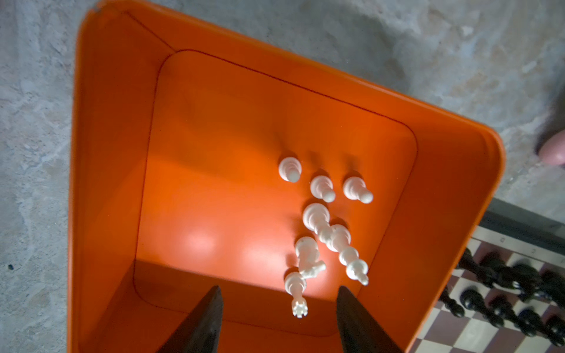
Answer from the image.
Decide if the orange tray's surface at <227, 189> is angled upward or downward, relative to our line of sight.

downward

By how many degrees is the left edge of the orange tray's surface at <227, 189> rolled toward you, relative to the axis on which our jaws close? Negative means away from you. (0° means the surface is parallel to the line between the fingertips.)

2

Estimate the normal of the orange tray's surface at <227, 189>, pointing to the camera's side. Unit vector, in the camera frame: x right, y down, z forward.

[0.06, 0.22, -0.97]

